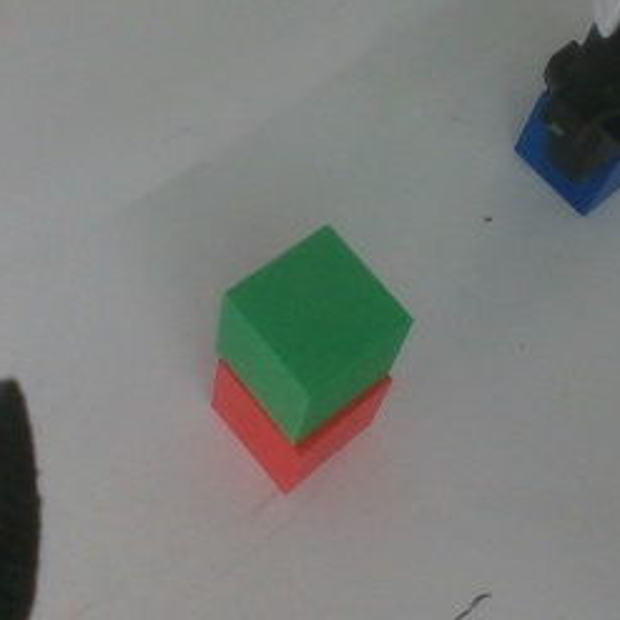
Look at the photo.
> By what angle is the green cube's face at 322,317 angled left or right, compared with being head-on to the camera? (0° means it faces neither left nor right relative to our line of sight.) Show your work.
Normal (right, down, forward): x=0.13, y=-0.34, z=-0.93
Result: Right by 9 deg.
